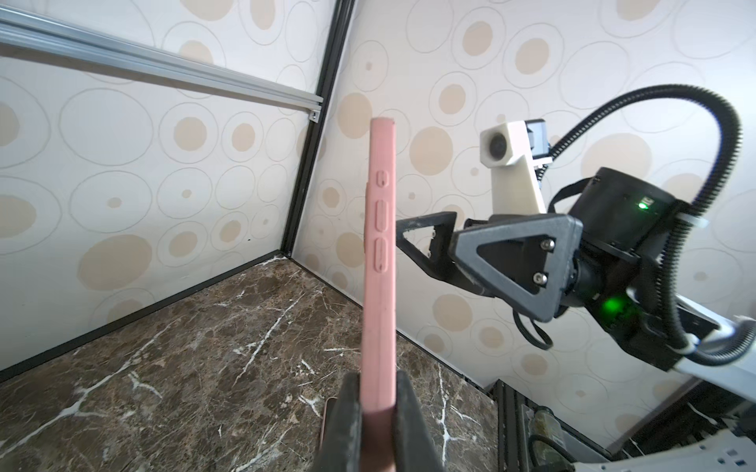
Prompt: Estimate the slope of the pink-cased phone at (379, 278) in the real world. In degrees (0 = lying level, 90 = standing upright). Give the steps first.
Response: Ends: upper (384, 118); lower (374, 470)
Axis, lower to upper (right, down, forward): x=0.03, y=-0.93, z=0.37
Up: x=0.34, y=-0.85, z=-0.41
Result: 40°

